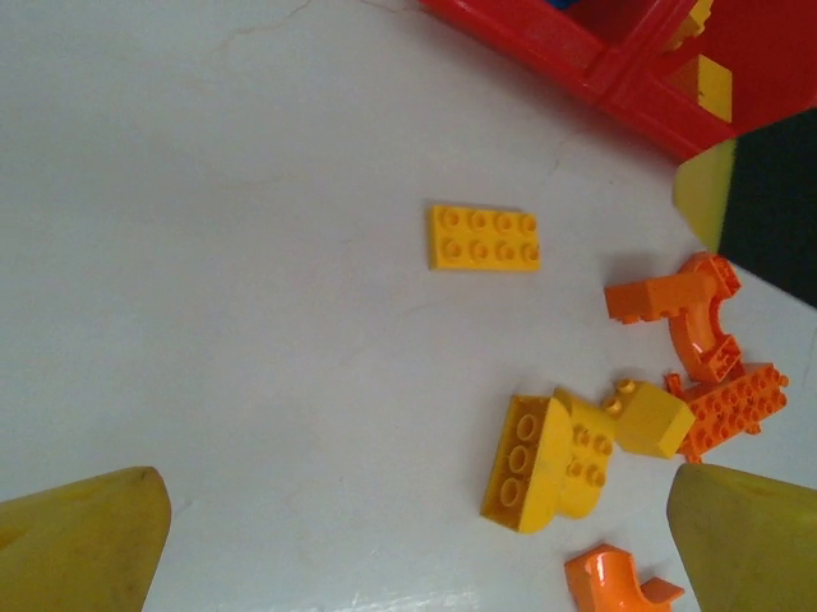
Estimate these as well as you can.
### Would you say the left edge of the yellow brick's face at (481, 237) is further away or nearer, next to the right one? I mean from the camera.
Nearer.

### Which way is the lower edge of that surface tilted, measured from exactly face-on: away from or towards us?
Towards.

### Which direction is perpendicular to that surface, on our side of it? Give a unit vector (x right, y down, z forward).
(0.40, -0.16, -0.90)

